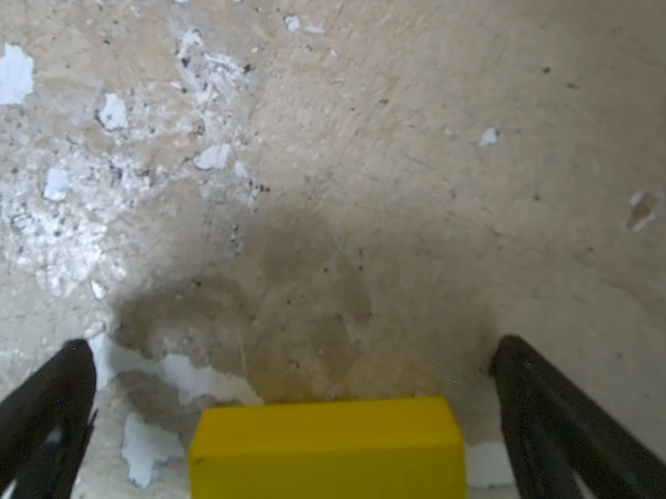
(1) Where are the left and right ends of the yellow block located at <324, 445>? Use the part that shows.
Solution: <189, 450> and <462, 440>
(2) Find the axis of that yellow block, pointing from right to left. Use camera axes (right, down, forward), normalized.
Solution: (-1.00, 0.06, -0.04)
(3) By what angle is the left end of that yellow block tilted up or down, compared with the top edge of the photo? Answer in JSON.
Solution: {"direction": "down", "degrees": 2}
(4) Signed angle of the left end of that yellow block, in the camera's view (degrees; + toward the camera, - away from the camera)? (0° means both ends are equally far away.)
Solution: 0
